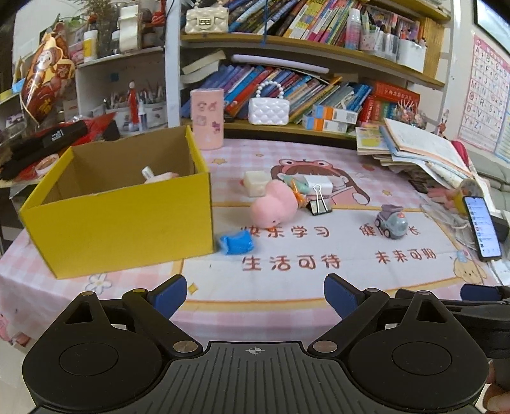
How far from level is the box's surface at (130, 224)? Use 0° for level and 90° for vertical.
90 deg
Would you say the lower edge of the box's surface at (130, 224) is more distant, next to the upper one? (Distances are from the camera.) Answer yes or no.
Yes
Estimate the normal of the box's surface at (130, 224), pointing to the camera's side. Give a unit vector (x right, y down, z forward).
[0.37, 0.55, -0.75]
